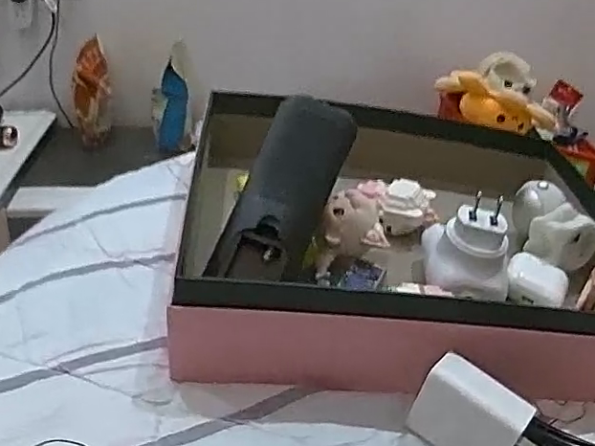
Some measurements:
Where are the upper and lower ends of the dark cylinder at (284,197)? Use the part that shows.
(326,102) and (244,292)
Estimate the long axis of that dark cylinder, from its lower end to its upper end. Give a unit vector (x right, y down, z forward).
[0.35, -0.85, 0.39]
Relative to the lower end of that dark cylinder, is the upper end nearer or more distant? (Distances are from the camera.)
more distant
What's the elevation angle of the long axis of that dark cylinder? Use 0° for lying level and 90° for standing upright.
34 deg
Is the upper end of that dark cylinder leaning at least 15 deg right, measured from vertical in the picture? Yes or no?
yes
